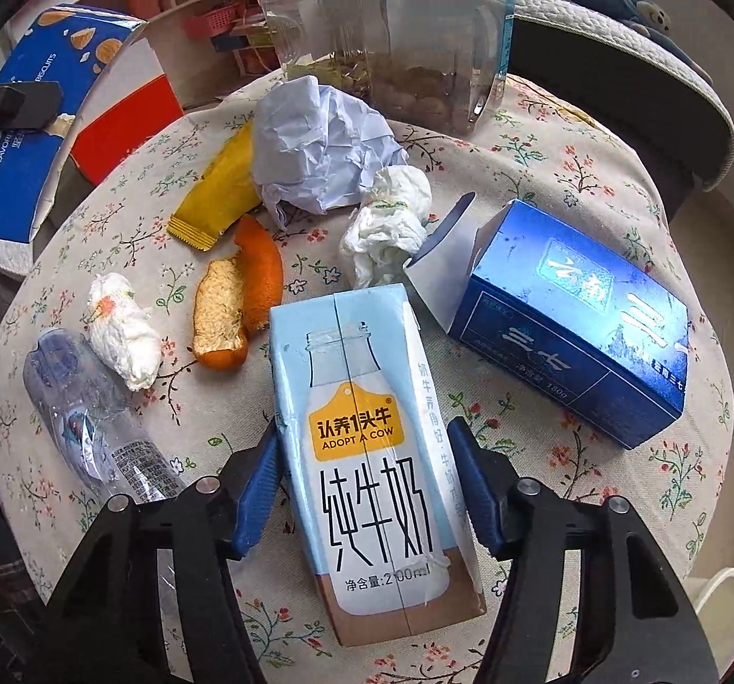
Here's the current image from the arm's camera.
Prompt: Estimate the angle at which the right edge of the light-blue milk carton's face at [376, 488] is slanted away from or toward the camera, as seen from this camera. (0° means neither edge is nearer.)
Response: Toward by 1°.

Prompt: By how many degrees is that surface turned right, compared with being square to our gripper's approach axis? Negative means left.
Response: -3

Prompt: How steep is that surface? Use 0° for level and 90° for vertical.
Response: 2°.

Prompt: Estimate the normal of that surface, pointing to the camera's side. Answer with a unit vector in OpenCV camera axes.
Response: [-0.05, -0.39, -0.92]

